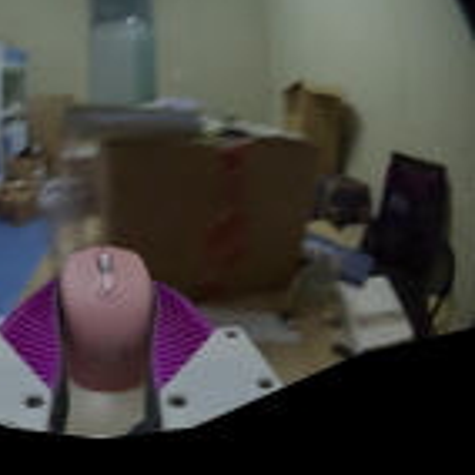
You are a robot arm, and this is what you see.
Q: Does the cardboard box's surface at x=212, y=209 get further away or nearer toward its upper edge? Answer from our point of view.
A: Nearer
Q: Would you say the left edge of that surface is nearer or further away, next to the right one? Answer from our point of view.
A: Nearer
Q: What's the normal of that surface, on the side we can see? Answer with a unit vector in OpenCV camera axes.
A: (0.43, 0.44, -0.79)
